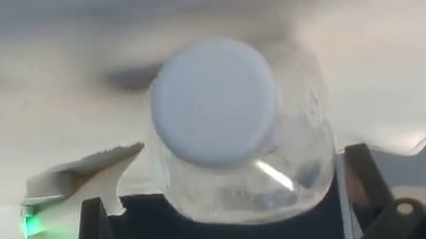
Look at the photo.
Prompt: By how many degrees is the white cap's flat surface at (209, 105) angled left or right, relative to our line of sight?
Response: left by 1°

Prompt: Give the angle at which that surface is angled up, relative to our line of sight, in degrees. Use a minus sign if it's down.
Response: 10

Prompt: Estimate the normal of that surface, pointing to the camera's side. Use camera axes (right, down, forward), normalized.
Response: (-0.02, -0.15, -0.99)

